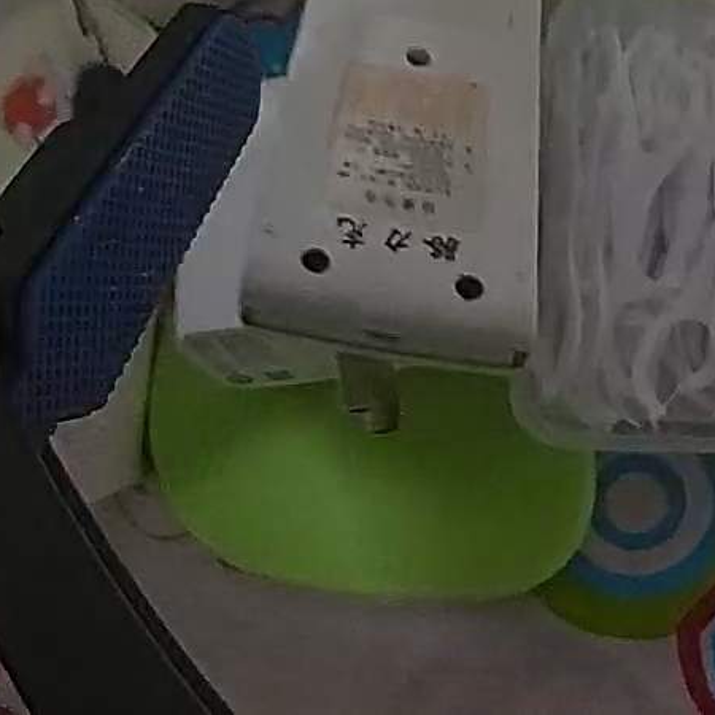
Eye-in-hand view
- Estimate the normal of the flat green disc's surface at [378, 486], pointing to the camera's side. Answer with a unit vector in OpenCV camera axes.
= x=-0.32, y=-0.11, z=-0.94
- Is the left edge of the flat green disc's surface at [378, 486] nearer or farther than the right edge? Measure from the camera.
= farther
